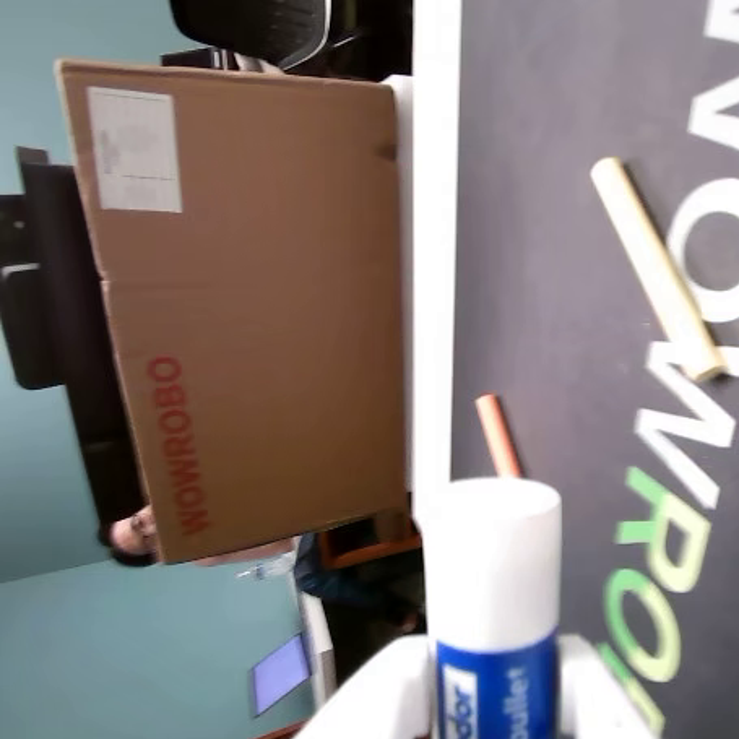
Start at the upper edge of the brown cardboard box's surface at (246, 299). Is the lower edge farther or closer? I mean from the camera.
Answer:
Farther.
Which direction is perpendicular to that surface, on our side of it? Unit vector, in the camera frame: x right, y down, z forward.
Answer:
[0.25, 0.31, -0.92]
